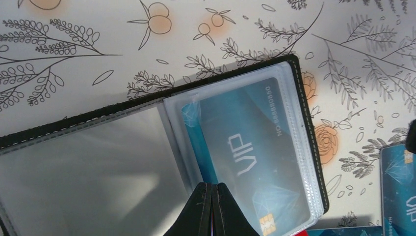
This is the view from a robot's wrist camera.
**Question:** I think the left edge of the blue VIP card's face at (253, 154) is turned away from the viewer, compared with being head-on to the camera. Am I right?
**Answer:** No.

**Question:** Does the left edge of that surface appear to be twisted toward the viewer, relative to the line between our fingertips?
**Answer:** Yes.

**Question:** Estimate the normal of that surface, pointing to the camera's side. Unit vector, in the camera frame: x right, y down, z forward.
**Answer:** [0.29, 0.05, -0.95]

